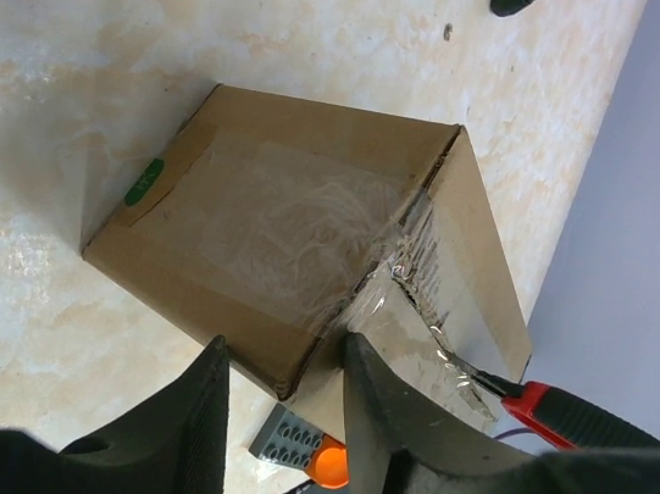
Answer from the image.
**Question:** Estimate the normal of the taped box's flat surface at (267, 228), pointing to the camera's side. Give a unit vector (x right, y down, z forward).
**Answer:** [-0.40, -0.52, -0.76]

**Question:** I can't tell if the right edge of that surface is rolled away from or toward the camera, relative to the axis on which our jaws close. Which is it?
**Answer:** Toward the camera.

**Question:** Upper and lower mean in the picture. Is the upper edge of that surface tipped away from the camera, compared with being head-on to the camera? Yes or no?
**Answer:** Yes.

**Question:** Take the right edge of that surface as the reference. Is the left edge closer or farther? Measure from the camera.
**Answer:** Farther.

